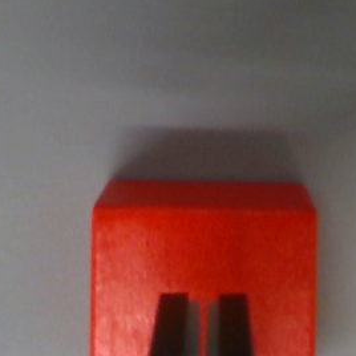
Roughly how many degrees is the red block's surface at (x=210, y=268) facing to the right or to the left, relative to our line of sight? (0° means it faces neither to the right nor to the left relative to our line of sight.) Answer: 1° left.
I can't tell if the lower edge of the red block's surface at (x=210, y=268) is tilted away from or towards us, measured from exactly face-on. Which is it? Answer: Away.
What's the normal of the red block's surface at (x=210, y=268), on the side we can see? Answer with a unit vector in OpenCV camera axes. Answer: (-0.06, 0.20, -0.98)
